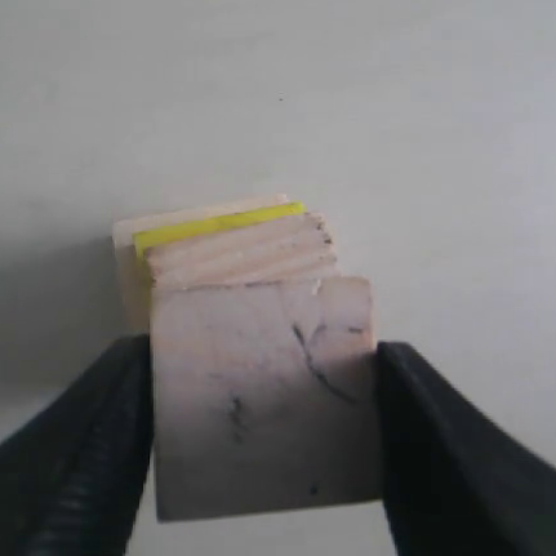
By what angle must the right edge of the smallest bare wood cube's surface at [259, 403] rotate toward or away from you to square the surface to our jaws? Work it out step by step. Normal (right, down, forward): x=0.15, y=-0.01, z=-0.99
Line between the fingertips: x=1.00, y=0.00, z=0.02
Result: Turn it 7° toward me
